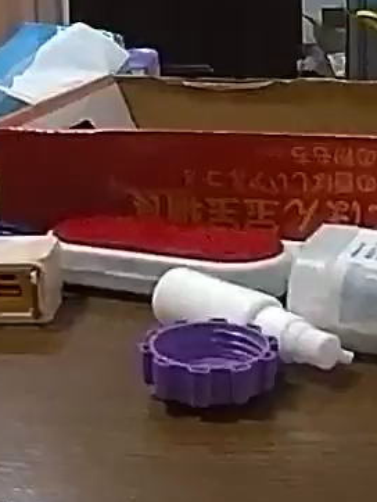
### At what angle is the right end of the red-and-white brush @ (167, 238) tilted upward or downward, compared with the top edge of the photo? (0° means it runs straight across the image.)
6° downward

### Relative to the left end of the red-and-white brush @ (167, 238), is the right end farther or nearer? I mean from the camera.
Nearer

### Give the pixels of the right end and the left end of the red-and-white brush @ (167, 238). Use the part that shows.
(281, 250) and (53, 226)

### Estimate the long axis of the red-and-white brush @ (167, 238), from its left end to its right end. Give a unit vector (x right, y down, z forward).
x=0.91, y=0.10, z=-0.40

